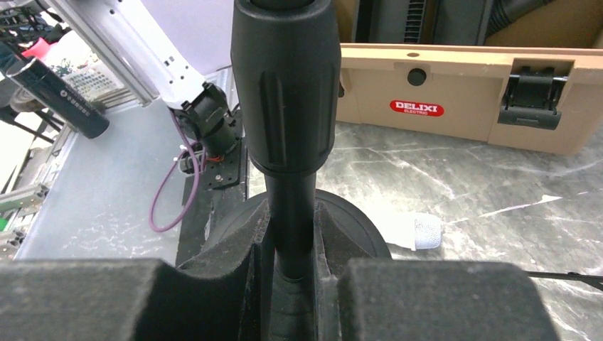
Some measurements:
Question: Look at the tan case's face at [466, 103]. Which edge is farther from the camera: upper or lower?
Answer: The lower edge

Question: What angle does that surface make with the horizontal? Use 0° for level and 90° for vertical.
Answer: 82 deg

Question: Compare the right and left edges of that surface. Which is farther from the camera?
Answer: The left edge

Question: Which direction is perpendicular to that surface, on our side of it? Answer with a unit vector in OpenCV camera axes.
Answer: [-0.42, 0.86, -0.31]

